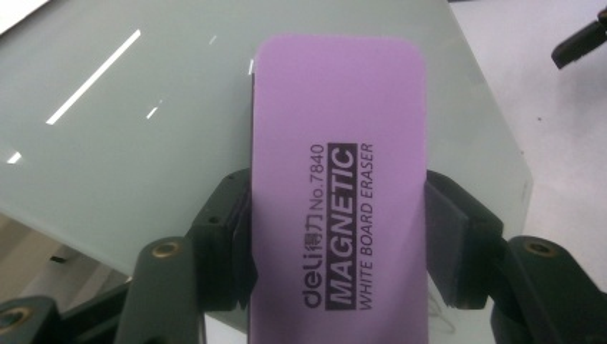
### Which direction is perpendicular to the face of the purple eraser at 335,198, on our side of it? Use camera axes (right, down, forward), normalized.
(0.07, -0.08, -0.99)

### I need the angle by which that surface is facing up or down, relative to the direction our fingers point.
22 deg up

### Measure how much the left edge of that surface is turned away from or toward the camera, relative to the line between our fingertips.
4 deg toward

